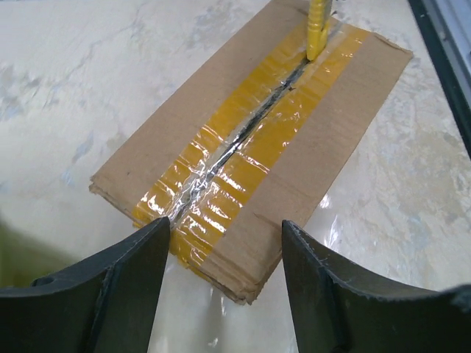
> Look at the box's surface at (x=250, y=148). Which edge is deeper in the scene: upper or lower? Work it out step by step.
Normal (right, down, forward): x=-0.01, y=-0.40, z=-0.92
Result: The upper edge
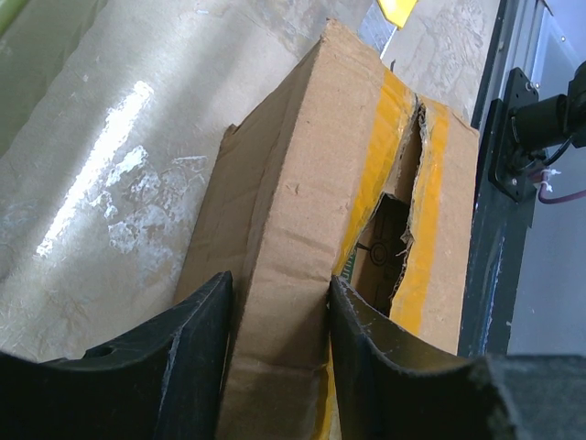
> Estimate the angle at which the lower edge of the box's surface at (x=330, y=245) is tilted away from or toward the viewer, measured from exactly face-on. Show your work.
Normal (right, down, forward): x=0.48, y=-0.14, z=-0.87
Result: Toward the viewer by 6°
